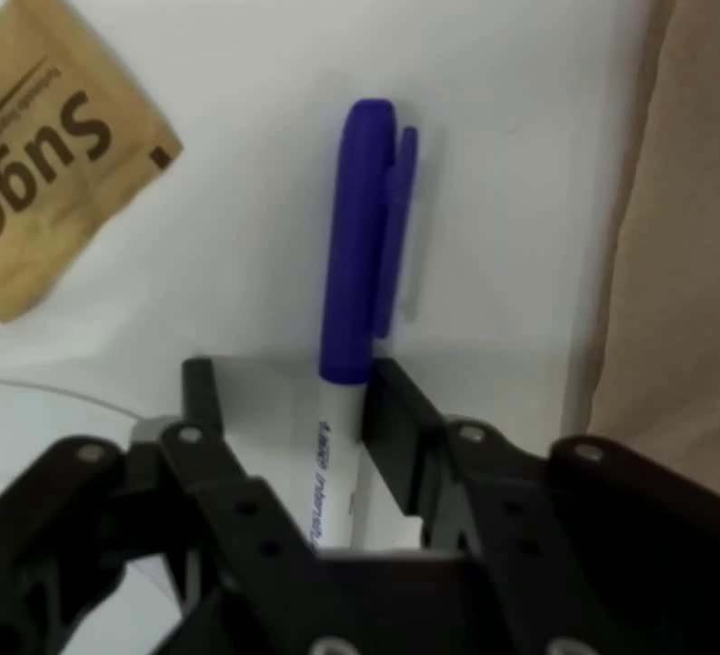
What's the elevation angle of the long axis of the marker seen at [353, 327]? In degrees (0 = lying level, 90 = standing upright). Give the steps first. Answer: Ends: upper [387, 99]; lower [321, 548]
Axis, lower to upper (right, down, forward): (0.13, -0.93, -0.34)
Up: (0.24, 0.34, -0.91)
Result: 2°
